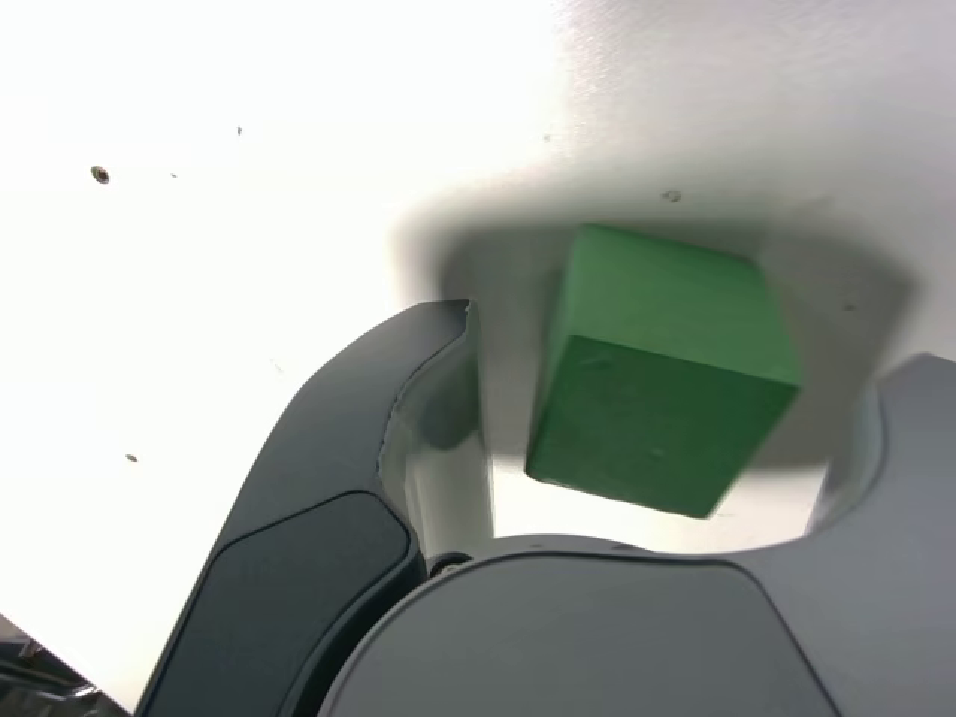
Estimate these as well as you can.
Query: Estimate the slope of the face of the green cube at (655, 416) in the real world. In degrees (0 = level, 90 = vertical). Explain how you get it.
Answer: Normal (right, down, forward): [-0.20, 0.60, -0.77]
Up: [-0.18, 0.64, -0.74]
Result: 3 degrees
